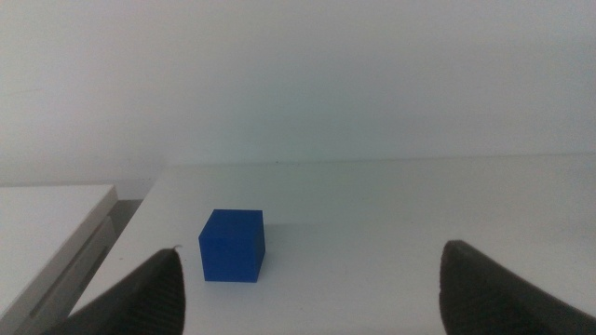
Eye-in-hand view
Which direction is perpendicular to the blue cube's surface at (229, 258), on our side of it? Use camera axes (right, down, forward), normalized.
(-0.10, 0.49, -0.86)
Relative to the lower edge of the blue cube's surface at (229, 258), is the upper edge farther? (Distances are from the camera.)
No
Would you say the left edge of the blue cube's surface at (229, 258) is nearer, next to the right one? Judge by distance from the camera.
No
